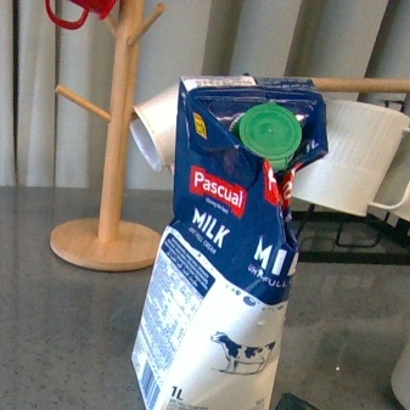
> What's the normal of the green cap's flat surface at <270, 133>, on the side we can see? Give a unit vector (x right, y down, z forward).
[0.14, -0.54, -0.83]
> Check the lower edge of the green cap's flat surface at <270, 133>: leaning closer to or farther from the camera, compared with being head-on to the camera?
closer to the camera
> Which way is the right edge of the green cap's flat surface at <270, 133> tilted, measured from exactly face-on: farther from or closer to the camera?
farther from the camera
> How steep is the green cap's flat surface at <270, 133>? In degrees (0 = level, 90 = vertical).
40°
